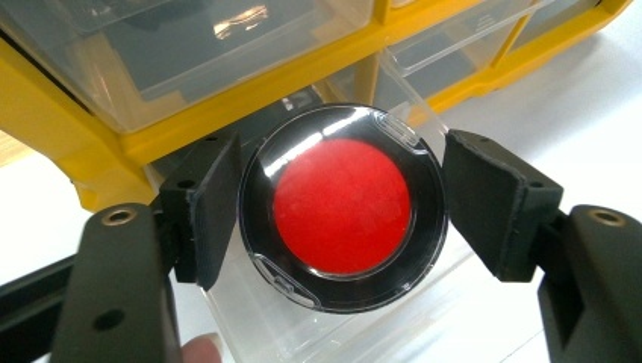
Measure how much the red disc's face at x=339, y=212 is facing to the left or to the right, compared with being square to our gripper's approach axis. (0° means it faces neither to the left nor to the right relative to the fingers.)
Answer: 1° right
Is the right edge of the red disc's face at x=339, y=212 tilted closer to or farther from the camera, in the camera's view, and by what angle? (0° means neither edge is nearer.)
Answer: 4° farther
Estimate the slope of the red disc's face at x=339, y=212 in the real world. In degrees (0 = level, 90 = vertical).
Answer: 16°
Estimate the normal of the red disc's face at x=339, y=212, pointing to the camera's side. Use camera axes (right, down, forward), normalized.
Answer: x=0.01, y=-0.12, z=-0.99
